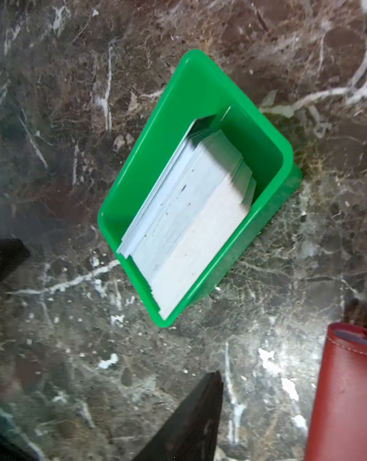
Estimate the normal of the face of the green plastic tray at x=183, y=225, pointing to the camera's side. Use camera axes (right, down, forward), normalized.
(-0.74, 0.02, -0.67)
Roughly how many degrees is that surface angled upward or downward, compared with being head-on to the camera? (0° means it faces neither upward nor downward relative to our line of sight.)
down by 1 degree
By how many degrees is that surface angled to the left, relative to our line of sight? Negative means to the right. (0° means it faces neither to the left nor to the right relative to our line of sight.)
48
